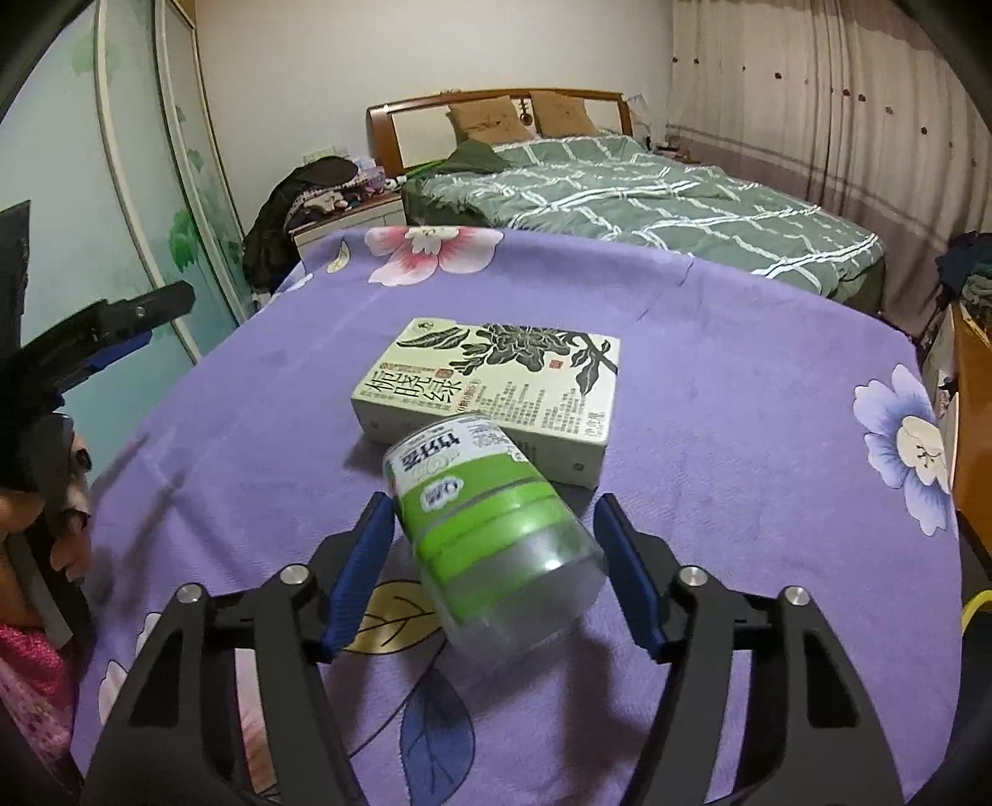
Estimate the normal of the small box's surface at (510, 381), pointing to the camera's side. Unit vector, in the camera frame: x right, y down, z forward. [-0.10, -0.71, -0.70]
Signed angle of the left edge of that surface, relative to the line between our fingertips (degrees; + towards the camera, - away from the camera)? -6
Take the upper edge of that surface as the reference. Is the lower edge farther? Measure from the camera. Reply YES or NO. NO
